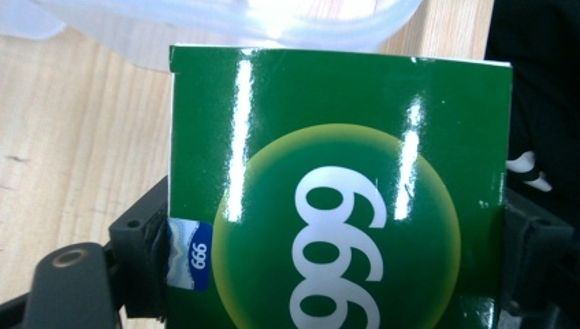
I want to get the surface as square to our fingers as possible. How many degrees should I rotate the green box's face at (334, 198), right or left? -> Turn it right by 2°.
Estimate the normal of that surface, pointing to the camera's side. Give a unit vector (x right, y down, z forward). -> [-0.04, 0.04, -1.00]
